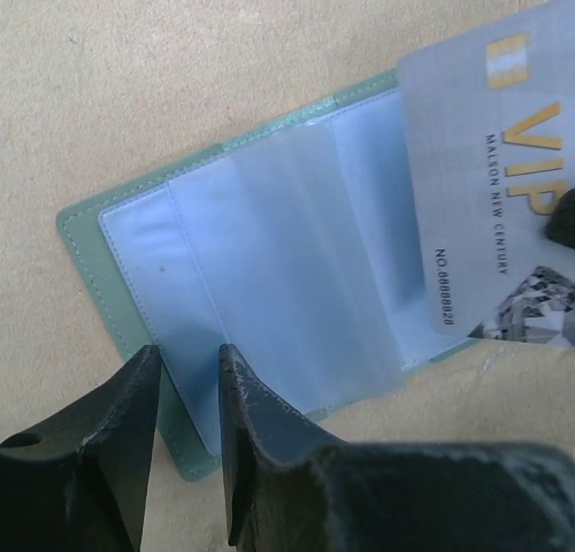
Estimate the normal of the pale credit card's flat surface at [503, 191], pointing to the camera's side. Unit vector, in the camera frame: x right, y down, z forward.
x=-0.50, y=0.27, z=-0.82
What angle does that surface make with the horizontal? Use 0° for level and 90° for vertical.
49°
